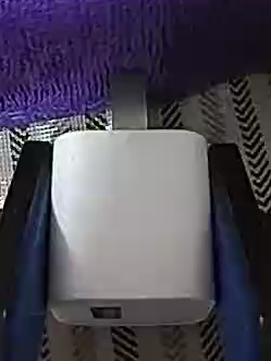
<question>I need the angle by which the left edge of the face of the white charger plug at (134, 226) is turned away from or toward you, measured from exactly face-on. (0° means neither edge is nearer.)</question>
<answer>0 degrees</answer>
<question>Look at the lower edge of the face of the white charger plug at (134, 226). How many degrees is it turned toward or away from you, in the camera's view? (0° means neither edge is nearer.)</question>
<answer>Toward by 11 degrees</answer>
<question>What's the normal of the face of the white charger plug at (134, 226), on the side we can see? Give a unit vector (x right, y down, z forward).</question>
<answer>[0.01, -0.25, -0.97]</answer>
